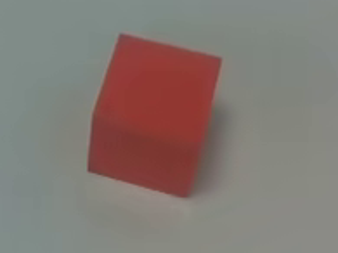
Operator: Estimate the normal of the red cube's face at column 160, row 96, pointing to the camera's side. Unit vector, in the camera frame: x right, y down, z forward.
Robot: [0.10, -0.53, -0.84]
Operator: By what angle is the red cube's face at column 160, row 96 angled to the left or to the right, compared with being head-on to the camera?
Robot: 7° to the right
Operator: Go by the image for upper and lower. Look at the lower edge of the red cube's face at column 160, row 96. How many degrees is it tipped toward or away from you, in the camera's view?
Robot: 34° toward me
